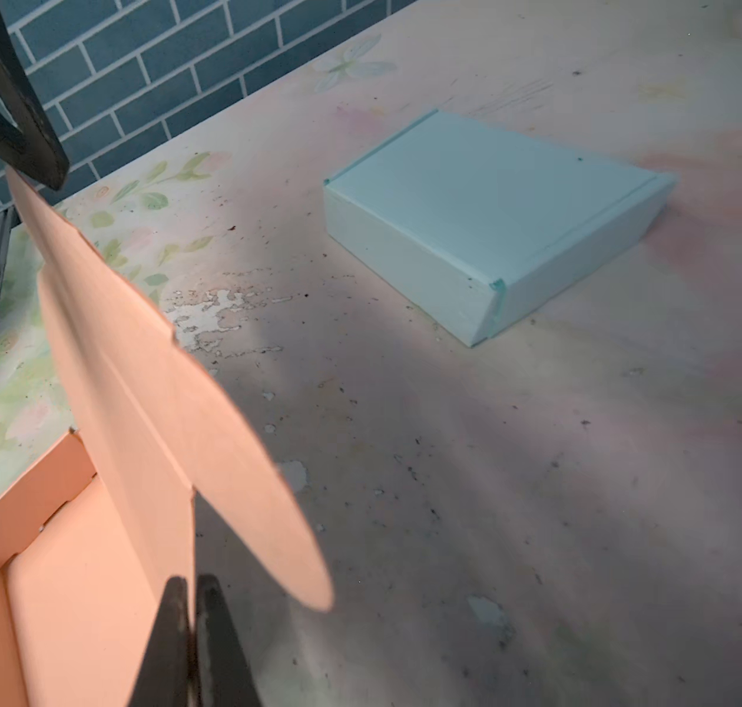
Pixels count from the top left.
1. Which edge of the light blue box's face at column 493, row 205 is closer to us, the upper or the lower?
Lower.
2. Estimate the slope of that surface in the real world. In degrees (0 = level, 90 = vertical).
0 degrees.
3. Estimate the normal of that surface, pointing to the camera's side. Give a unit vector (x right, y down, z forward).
x=-0.02, y=-0.59, z=-0.81
